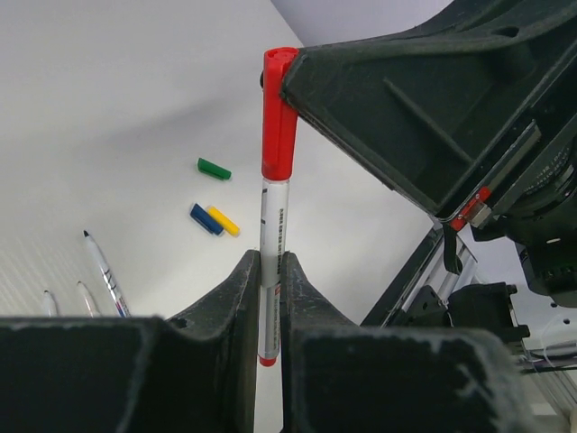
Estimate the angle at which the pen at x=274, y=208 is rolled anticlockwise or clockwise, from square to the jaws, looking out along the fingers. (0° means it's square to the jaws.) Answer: 4 degrees clockwise.
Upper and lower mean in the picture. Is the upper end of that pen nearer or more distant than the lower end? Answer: Nearer.
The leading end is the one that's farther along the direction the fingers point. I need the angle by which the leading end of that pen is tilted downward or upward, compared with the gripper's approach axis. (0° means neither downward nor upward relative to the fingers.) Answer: 70 degrees upward.
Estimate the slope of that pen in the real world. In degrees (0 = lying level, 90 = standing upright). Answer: 48 degrees.
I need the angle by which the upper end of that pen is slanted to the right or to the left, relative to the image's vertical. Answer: 3 degrees to the right.
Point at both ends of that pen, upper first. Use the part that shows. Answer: x=281, y=47 and x=267, y=365
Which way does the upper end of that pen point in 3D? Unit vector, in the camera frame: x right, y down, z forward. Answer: (0.06, -0.87, -0.48)
